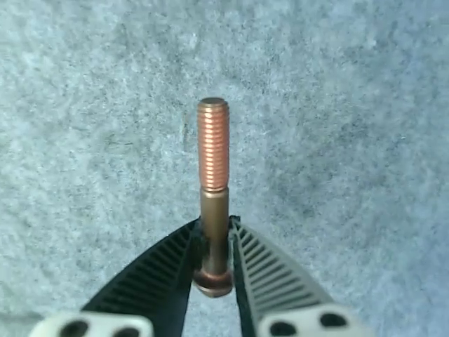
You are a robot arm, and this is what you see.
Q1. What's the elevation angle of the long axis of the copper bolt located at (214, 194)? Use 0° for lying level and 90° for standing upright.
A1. 5 degrees

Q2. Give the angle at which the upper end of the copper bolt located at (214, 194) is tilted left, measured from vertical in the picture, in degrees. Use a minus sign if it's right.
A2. 1

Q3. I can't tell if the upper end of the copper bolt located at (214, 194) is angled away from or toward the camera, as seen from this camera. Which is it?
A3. toward

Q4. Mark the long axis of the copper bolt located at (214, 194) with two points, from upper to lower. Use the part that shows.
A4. (212, 97) and (217, 296)

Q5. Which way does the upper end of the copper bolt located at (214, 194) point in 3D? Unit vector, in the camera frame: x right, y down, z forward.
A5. [-0.01, -0.94, -0.35]

